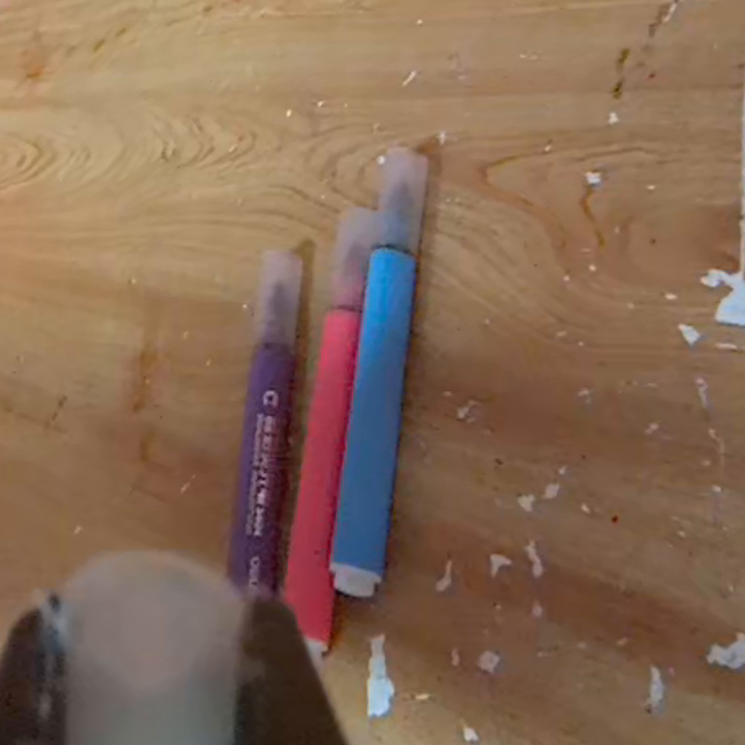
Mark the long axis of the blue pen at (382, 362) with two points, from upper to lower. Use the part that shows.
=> (406, 148) and (354, 596)
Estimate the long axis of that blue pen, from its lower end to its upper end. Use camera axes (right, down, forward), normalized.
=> (0.15, -0.95, 0.27)
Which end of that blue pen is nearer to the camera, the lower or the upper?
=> lower
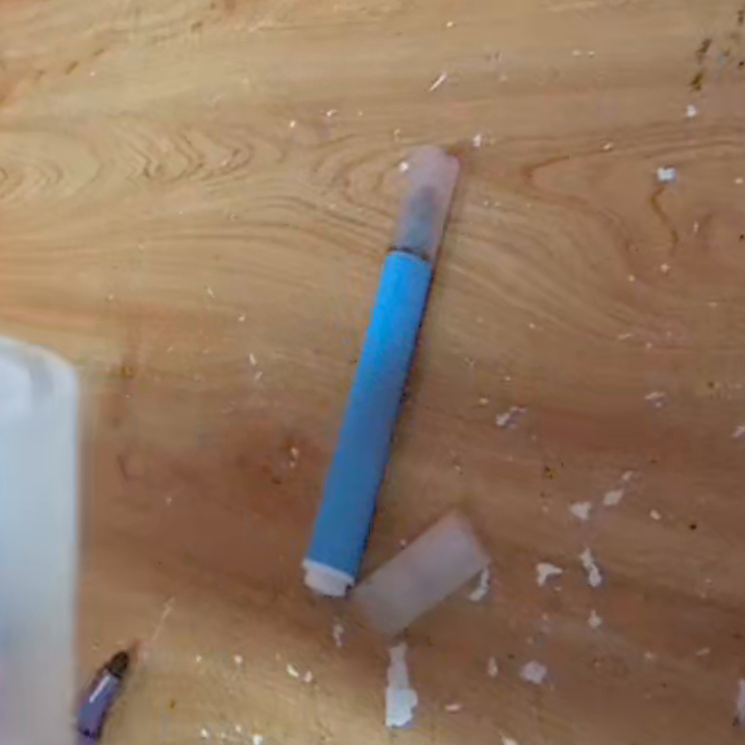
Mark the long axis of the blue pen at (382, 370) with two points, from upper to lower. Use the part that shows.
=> (438, 148) and (325, 595)
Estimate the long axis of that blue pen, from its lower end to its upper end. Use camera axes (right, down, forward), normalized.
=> (0.26, -0.92, 0.30)
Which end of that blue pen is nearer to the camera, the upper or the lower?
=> lower
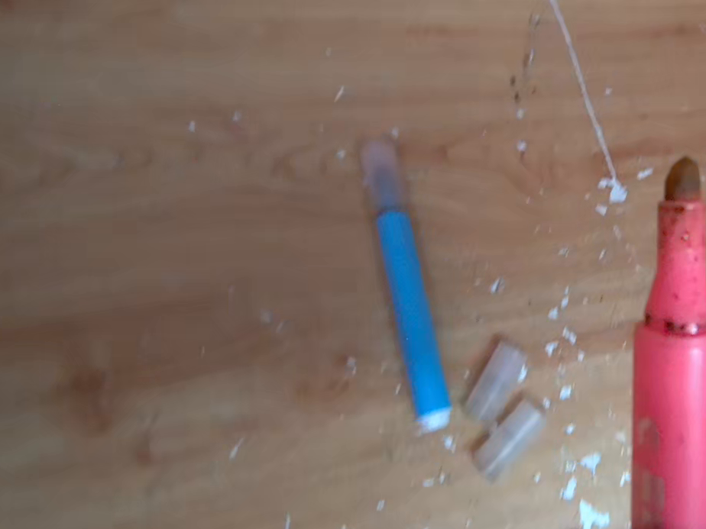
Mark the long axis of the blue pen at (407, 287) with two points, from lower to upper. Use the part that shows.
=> (438, 429) and (375, 141)
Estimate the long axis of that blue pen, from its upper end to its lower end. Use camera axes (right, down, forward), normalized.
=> (0.17, 0.93, -0.33)
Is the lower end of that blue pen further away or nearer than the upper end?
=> nearer
